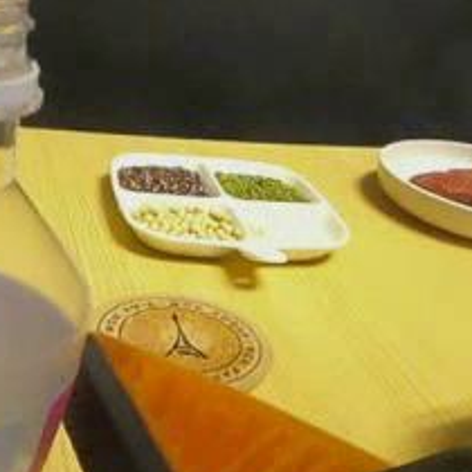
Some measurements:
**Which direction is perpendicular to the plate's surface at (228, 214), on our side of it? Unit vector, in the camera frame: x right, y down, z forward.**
x=0.23, y=-0.88, z=-0.41

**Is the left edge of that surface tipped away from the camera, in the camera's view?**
No.

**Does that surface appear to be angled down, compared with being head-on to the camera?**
No.

